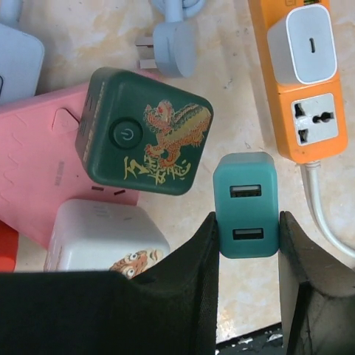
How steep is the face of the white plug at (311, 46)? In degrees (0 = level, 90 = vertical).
1°
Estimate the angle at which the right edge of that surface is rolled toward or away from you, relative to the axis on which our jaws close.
away from me by 13°
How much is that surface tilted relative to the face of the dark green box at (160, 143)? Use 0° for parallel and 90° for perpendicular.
20°
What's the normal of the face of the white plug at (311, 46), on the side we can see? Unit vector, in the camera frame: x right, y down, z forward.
x=0.01, y=0.22, z=-0.98
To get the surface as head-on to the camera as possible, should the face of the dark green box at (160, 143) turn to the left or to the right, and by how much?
turn it to the left by 17°
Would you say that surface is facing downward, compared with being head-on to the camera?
yes
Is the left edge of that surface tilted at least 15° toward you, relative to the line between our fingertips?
yes
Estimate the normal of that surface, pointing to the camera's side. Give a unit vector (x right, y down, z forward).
x=0.34, y=0.30, z=-0.89
